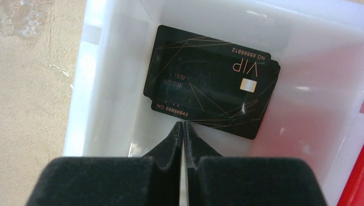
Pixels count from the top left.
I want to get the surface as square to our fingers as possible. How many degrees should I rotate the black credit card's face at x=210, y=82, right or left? Turn it right by 4°.
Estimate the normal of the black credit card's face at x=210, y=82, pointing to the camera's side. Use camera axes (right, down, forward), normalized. x=-0.07, y=0.14, z=-0.99
